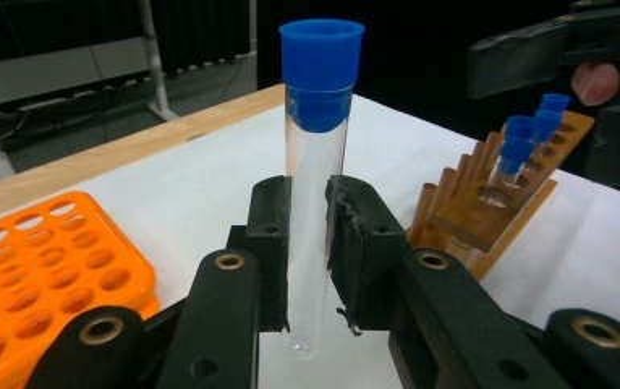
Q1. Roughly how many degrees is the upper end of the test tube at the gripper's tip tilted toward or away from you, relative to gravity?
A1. Away from me by 3°

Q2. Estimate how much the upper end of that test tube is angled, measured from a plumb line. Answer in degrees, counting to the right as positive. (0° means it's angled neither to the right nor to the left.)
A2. -3

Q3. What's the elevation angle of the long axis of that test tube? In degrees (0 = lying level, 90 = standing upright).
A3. 85°

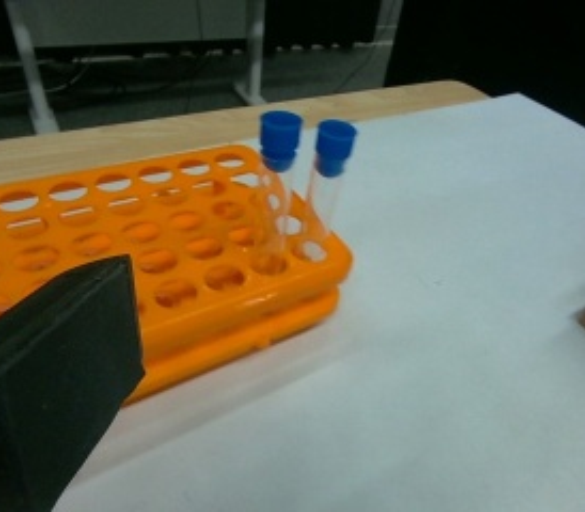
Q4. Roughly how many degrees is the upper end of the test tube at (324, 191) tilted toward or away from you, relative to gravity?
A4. Toward me by 4°

